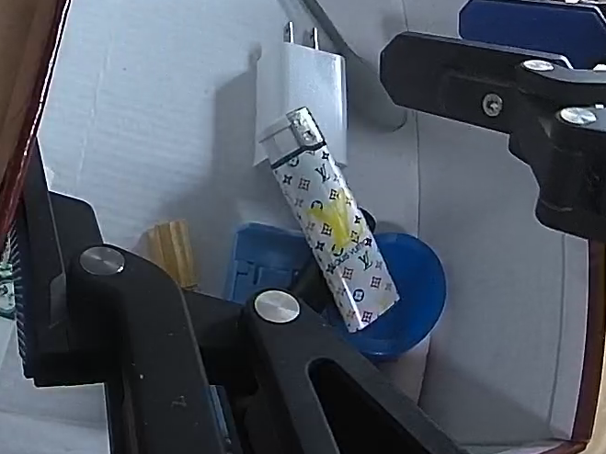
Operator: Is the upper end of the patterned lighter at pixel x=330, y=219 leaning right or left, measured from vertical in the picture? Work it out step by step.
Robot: Ends: upper x=282, y=116; lower x=372, y=323
Result: left
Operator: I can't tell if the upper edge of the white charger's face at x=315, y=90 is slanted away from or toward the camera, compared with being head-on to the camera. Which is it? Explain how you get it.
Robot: Normal (right, down, forward): [0.56, -0.15, -0.82]
Result: away from the camera
